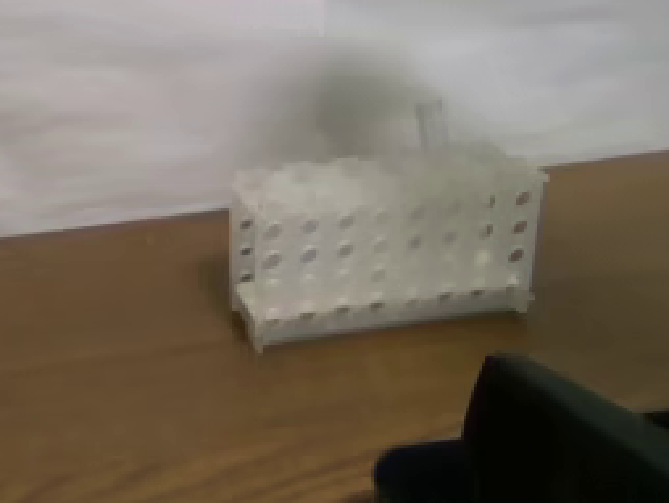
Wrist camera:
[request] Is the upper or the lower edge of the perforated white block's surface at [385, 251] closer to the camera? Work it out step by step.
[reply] Normal (right, down, forward): (0.37, 0.45, -0.81)
Result: upper
